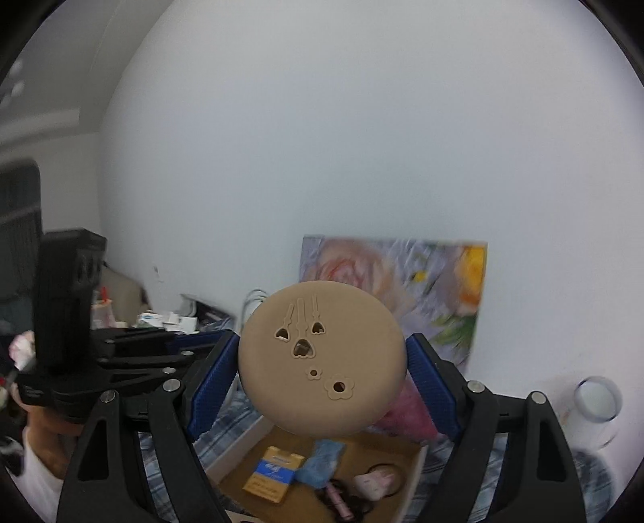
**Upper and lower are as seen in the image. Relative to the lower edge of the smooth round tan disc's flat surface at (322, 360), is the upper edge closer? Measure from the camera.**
No.

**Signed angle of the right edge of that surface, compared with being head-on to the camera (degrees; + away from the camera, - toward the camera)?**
5

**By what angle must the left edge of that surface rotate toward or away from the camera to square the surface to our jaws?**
Turn it 4 deg away from the camera.

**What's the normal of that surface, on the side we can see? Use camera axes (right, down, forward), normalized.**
[0.08, -0.65, -0.75]

